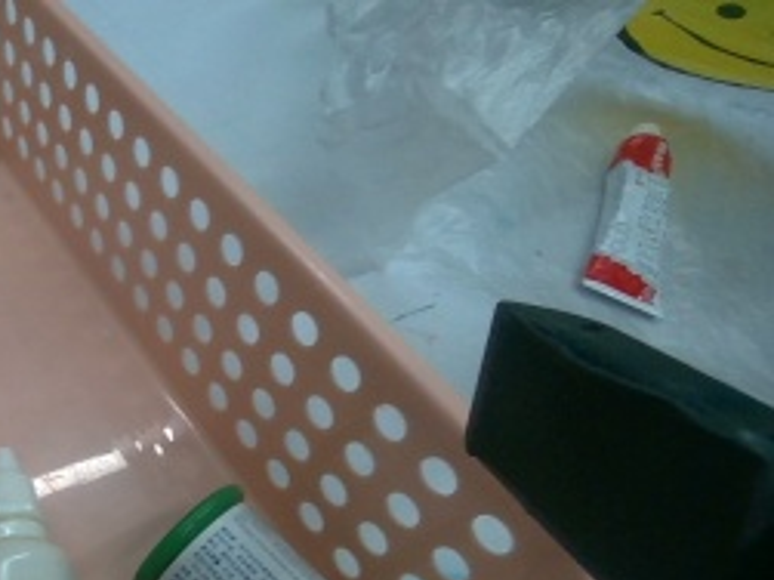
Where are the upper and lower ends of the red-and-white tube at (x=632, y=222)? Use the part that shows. (x=649, y=124) and (x=616, y=314)
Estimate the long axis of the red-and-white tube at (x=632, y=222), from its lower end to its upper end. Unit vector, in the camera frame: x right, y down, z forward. x=0.26, y=-0.66, z=0.70
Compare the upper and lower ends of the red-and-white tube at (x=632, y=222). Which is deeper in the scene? Upper
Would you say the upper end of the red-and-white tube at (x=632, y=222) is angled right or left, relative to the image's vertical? Right
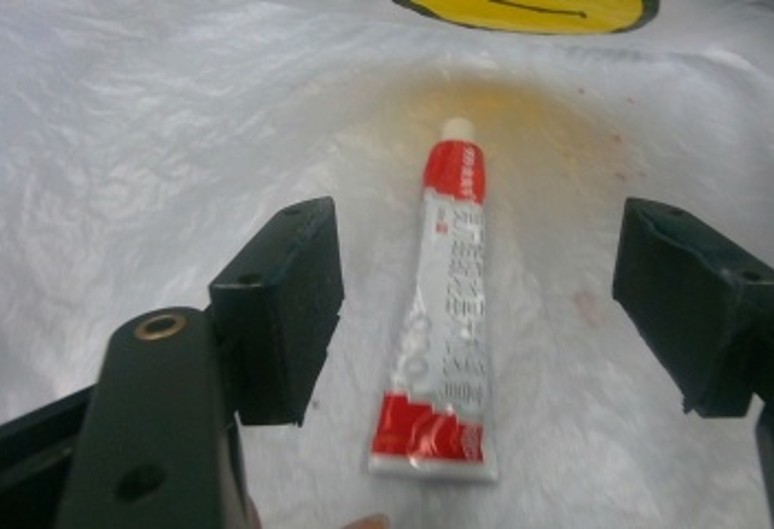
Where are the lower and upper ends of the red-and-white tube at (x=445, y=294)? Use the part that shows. (x=433, y=477) and (x=457, y=119)
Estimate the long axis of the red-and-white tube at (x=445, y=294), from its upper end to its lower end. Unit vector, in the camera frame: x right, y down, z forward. x=-0.12, y=0.85, z=-0.51
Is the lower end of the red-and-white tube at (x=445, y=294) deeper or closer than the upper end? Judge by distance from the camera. Closer
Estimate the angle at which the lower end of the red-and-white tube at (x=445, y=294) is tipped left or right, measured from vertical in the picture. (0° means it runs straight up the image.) Left by 4 deg
